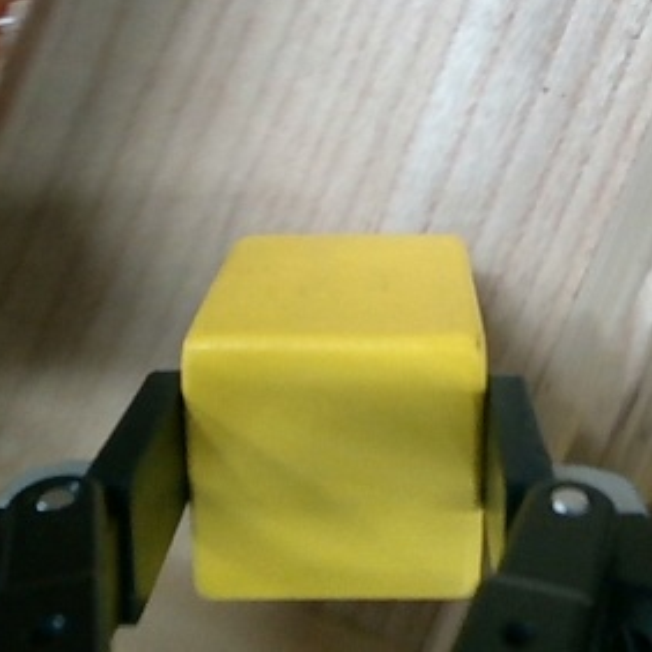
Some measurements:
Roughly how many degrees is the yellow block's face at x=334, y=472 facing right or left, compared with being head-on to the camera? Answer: Left by 4 degrees
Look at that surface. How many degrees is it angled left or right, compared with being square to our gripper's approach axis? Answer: 0 degrees
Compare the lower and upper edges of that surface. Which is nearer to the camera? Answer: The upper edge
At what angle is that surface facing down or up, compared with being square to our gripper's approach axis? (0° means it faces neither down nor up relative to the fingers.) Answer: Down by 5 degrees
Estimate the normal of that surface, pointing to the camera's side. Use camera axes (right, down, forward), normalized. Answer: x=-0.06, y=0.43, z=-0.90
